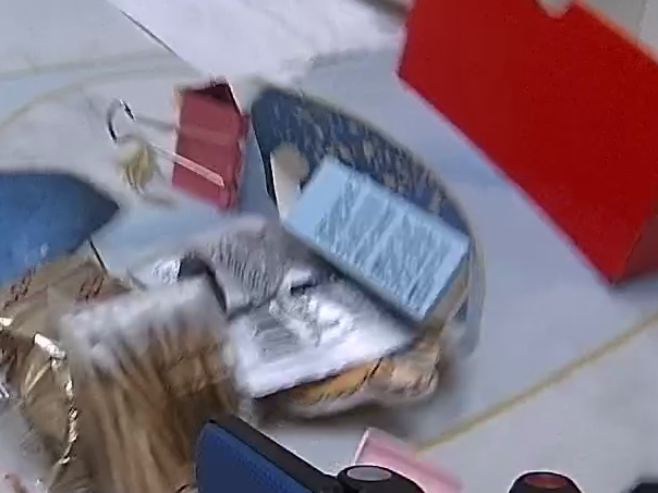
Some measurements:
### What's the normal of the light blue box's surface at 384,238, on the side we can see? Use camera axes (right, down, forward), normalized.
x=-0.31, y=-0.34, z=-0.89

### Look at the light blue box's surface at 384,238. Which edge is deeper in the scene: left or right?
The left edge

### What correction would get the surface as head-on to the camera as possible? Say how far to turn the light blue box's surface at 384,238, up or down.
Turn it down by 21°

